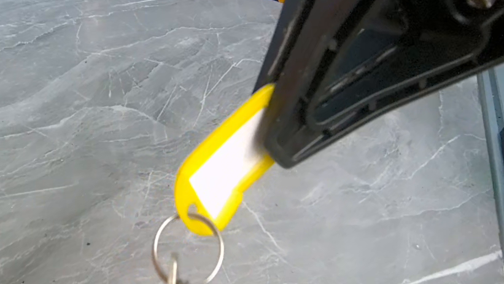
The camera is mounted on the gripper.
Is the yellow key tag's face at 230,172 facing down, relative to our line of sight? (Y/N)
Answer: Y
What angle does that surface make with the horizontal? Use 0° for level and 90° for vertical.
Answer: 69°
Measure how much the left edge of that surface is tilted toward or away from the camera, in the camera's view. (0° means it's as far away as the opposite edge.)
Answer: 34° toward the camera
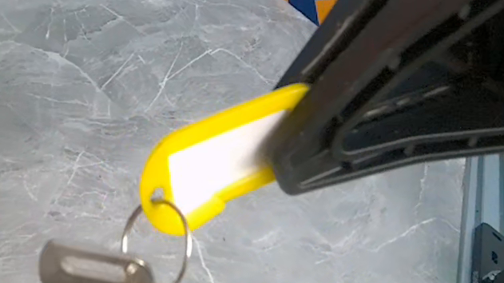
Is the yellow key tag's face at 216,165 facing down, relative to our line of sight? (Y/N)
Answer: Y
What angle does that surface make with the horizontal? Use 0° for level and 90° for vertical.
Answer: 71°
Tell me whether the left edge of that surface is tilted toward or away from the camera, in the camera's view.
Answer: toward the camera
